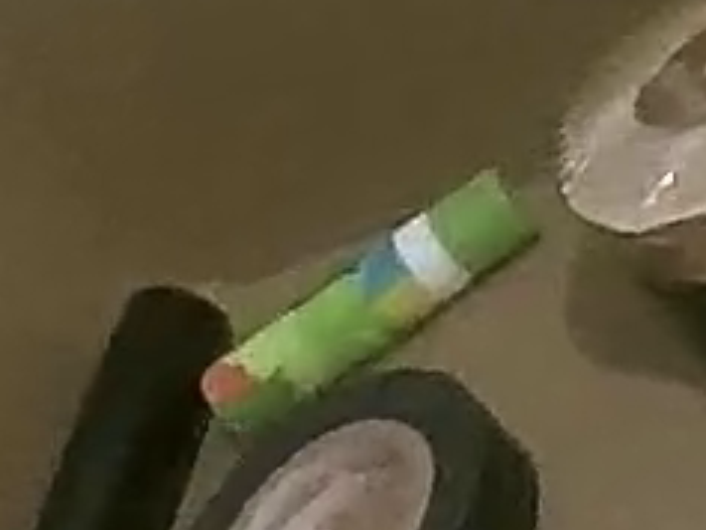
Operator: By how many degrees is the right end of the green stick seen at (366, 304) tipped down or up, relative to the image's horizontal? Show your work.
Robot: Ends: right (525, 199); left (209, 413)
Result: Up by 34°.
